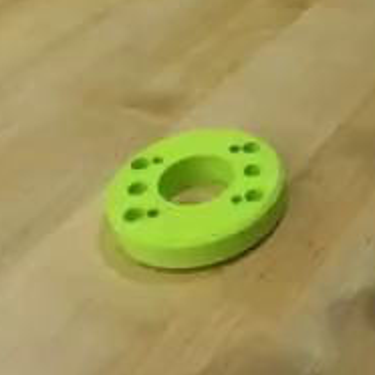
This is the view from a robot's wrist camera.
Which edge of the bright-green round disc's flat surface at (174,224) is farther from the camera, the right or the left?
left
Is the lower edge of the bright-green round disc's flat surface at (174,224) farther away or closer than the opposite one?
closer
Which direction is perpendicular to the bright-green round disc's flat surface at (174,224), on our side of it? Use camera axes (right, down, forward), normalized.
x=-0.18, y=-0.72, z=-0.67
